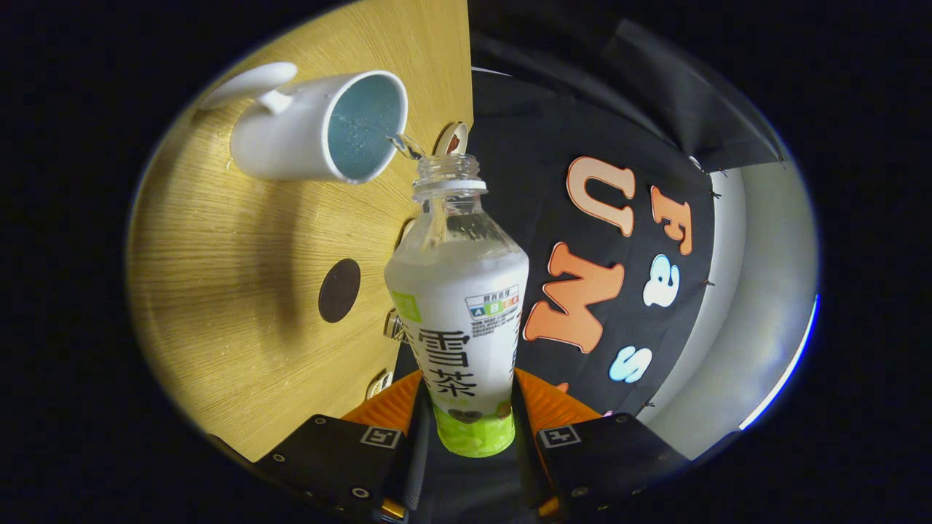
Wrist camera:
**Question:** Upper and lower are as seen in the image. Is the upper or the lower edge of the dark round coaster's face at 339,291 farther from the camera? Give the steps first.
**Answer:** Normal (right, down, forward): (0.96, 0.25, -0.10)
Result: Lower

